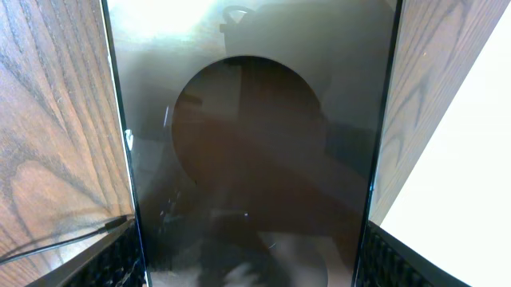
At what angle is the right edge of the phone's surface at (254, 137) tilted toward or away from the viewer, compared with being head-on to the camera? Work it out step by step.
Normal (right, down, forward): (0.00, 0.33, -0.94)
Result: 0°
